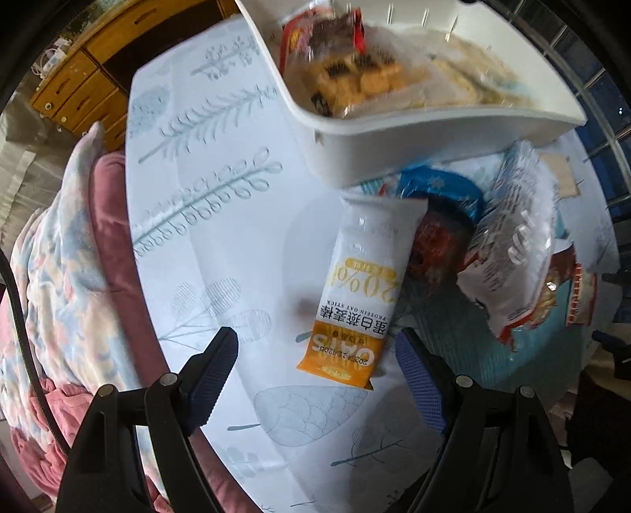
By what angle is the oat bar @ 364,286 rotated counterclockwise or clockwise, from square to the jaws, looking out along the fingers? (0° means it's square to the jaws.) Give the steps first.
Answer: Ends: upper 390,188; lower 332,382
Axis, lower to upper (right, down, forward): (0.25, -0.96, -0.08)
Fingers: (-0.02, -0.22, 0.98)
Result: Clockwise by 14°.
